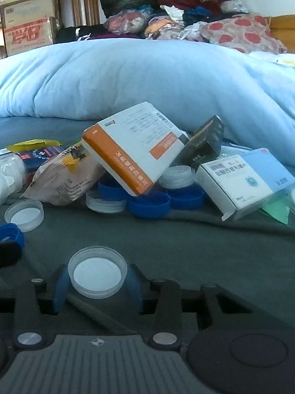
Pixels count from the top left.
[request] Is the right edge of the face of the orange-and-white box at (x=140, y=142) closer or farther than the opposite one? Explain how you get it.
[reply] Normal (right, down, forward): x=0.58, y=-0.46, z=-0.67
Result: Farther.
